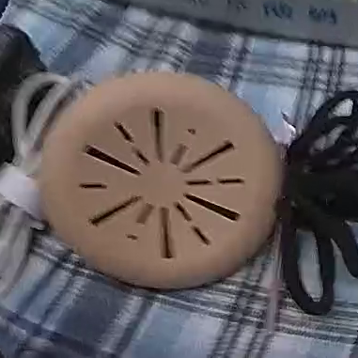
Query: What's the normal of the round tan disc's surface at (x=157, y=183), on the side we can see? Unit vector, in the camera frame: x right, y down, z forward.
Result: [0.03, 0.18, -0.98]
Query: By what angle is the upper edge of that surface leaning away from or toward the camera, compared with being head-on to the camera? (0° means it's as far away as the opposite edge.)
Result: toward by 11 degrees
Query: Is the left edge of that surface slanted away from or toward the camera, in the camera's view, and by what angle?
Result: 0 degrees
